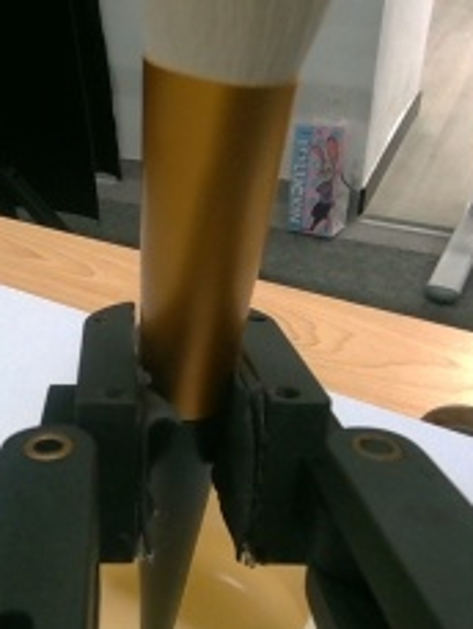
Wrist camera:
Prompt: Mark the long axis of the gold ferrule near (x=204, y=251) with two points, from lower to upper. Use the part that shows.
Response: (x=174, y=416) and (x=235, y=73)

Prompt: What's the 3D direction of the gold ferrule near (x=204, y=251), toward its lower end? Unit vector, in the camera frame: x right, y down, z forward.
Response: x=-0.18, y=0.76, z=0.63

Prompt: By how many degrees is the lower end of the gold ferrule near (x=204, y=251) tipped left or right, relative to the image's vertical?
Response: Left by 10°.

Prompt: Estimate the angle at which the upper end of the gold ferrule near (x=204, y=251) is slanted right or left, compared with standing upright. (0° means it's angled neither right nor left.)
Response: Right by 10°.

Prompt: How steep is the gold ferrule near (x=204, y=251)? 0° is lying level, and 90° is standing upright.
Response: 79°.

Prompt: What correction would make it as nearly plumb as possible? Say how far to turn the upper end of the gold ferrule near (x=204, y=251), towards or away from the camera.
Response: Turn it away from the camera by 2°.

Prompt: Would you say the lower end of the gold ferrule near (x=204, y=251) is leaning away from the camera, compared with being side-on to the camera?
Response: Yes.

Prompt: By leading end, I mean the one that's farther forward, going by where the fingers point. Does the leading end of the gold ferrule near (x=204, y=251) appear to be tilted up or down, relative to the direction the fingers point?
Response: Down.

